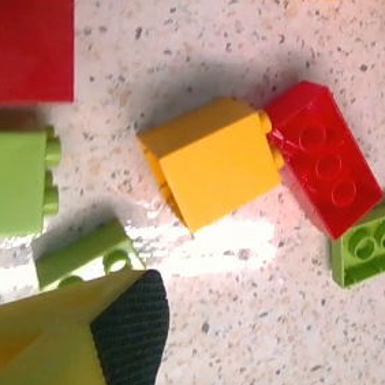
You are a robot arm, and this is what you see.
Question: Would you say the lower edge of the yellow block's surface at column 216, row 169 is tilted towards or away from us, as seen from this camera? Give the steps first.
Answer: Normal (right, down, forward): x=0.30, y=0.34, z=-0.89
Result: away

